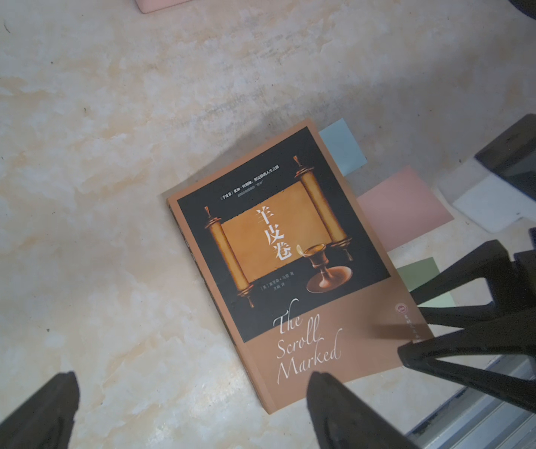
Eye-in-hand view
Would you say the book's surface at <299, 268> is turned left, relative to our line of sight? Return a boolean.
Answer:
false
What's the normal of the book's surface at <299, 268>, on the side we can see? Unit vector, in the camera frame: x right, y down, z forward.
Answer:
x=0.16, y=-0.01, z=-0.99
